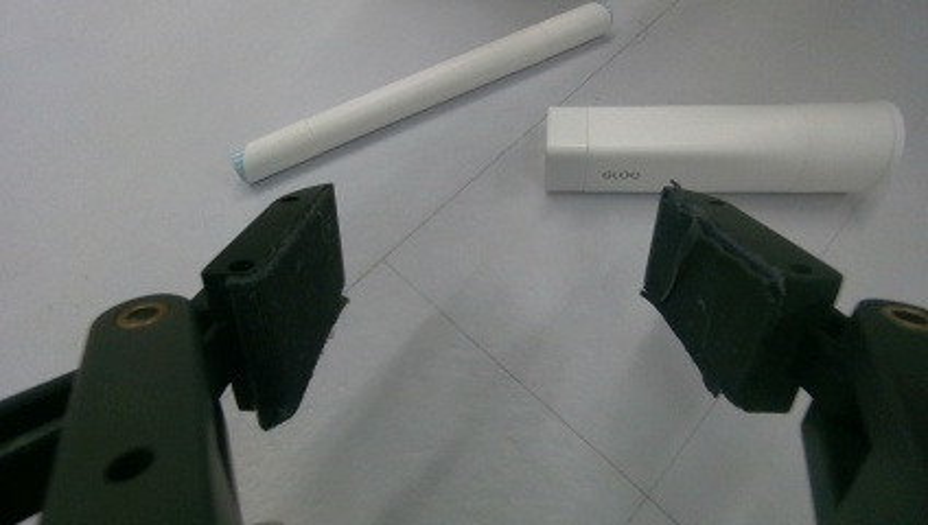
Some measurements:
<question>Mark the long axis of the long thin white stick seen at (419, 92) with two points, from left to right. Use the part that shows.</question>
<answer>(236, 168) and (610, 14)</answer>
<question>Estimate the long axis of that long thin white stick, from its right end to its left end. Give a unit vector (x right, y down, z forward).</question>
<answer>x=-0.90, y=0.42, z=-0.10</answer>
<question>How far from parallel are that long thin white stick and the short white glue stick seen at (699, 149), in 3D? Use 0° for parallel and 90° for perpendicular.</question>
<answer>31°</answer>
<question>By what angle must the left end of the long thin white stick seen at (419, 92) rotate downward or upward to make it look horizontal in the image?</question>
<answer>Turn it 22° up</answer>
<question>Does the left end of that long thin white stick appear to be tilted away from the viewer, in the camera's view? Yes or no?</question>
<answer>No</answer>
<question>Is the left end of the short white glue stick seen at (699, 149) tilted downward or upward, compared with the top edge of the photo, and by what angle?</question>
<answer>0°</answer>
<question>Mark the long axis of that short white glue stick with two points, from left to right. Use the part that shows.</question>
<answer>(545, 149) and (903, 147)</answer>
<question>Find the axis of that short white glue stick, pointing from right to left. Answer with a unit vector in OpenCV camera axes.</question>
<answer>x=-0.98, y=-0.03, z=0.18</answer>
